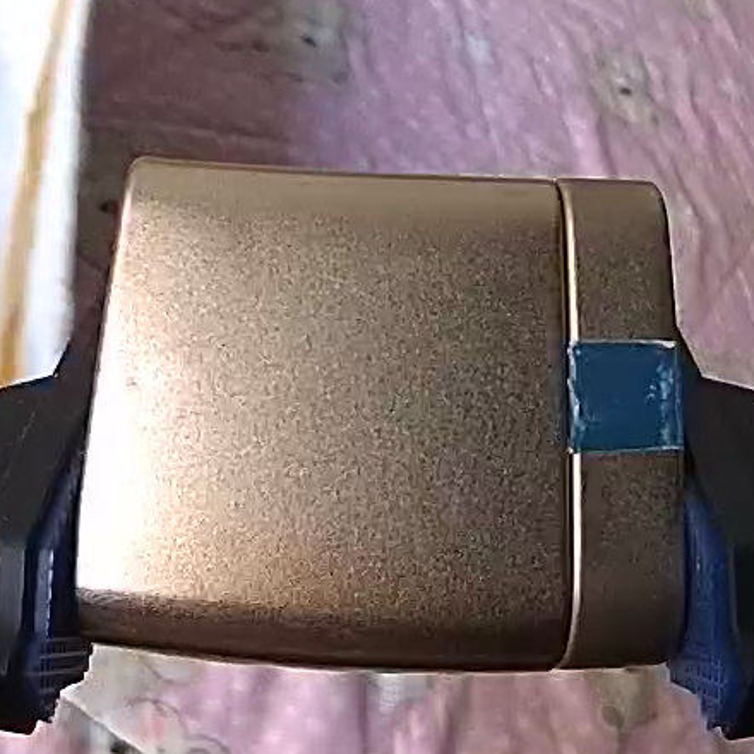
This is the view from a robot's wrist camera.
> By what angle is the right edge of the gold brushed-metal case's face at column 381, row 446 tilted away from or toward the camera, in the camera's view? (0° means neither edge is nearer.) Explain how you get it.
Normal (right, down, forward): (0.04, -0.25, -0.97)
Result: away by 3 degrees
